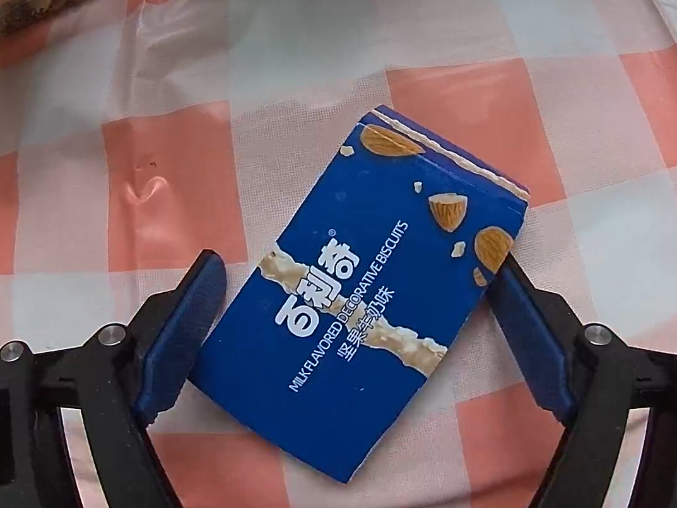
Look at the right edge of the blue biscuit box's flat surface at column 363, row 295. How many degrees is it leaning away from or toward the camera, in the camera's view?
1 deg toward.
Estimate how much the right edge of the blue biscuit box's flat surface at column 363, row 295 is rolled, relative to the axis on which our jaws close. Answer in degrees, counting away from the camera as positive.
-2
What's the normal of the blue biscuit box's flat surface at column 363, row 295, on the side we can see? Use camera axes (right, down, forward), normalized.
x=-0.07, y=-0.10, z=-0.99
